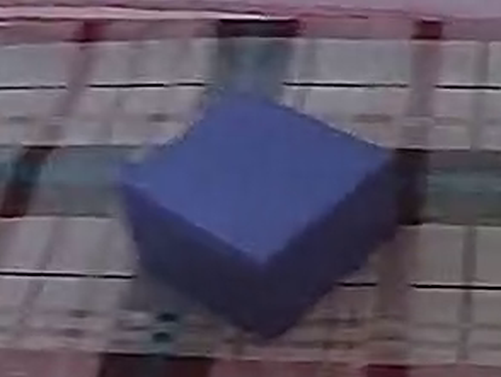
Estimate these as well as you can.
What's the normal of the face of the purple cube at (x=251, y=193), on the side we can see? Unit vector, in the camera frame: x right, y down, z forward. [-0.11, -0.74, -0.66]
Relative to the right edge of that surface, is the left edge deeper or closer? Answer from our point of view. Deeper.
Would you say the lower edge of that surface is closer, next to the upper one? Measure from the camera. Yes.
